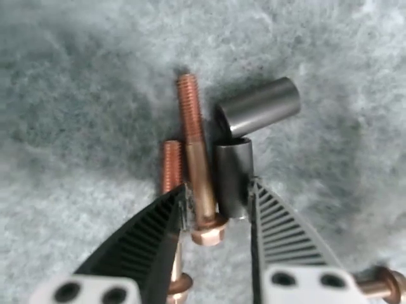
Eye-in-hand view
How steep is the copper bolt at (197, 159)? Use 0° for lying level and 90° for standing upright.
6 deg
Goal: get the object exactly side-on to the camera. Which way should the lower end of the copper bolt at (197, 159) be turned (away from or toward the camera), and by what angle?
Turn it toward the camera by 7 deg
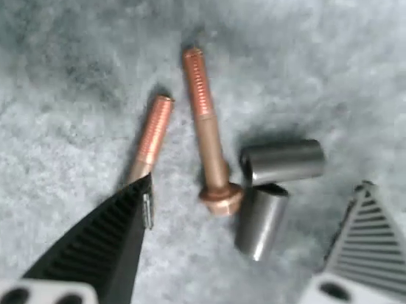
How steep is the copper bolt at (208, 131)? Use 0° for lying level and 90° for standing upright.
1 deg
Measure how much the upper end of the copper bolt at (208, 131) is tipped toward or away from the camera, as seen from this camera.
Toward by 18 deg
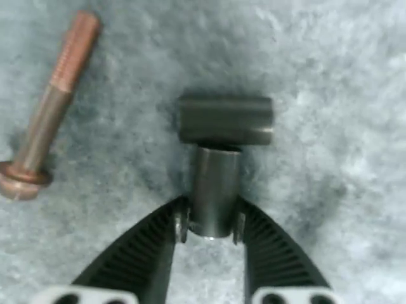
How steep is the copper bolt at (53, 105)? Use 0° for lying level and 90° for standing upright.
3 deg
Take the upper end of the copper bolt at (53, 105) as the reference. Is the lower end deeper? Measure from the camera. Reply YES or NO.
YES
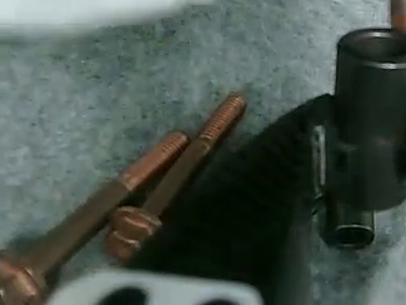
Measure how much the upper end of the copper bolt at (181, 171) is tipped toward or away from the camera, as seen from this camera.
Away by 36 deg
